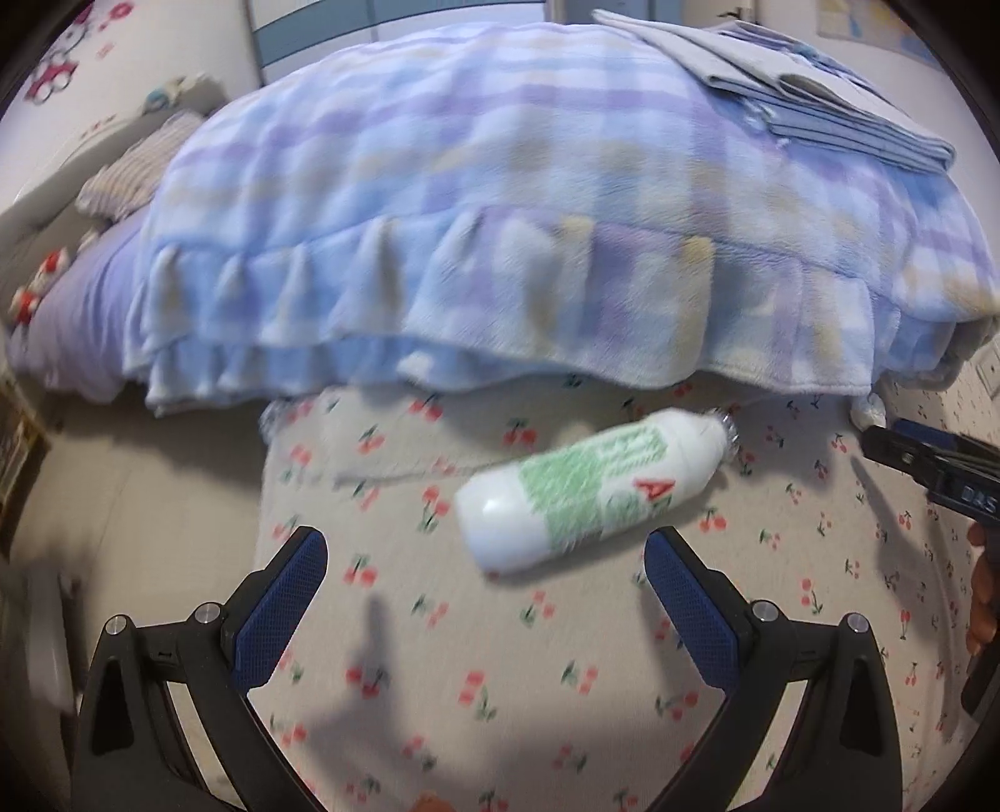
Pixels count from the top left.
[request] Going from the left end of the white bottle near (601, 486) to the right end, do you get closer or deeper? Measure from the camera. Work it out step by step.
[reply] Ends: right (734, 426); left (463, 537)
Axis, left to right (right, down, forward): (0.94, -0.32, 0.11)
Result: deeper
